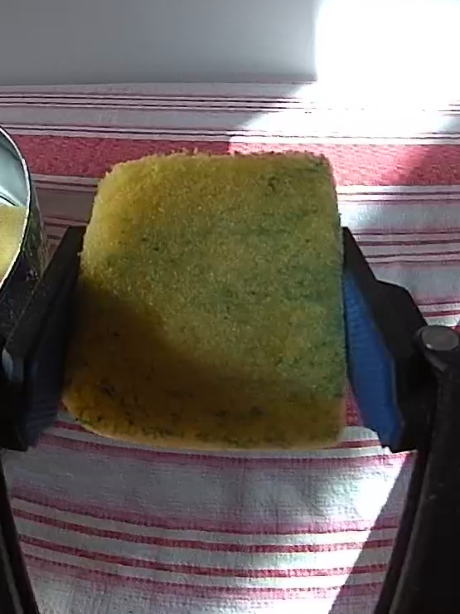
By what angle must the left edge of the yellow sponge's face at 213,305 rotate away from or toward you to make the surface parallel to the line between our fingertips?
Turn it toward me by 3°
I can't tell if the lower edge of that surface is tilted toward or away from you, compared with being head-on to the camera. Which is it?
Toward me
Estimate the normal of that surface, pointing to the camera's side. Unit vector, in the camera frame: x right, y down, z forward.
[0.01, -0.29, -0.96]
